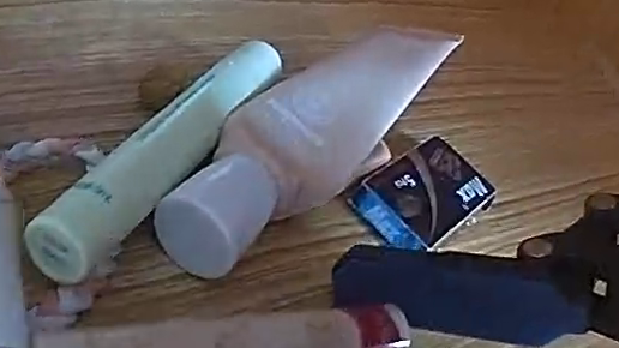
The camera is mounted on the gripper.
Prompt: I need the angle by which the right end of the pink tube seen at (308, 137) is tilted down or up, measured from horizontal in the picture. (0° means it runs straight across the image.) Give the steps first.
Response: Ends: right (446, 21); left (166, 252)
Result: up by 40°

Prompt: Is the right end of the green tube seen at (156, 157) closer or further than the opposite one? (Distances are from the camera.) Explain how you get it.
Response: Ends: right (269, 43); left (41, 271)
Axis, left to right (right, down, forward): [0.37, -0.52, 0.77]
Result: further

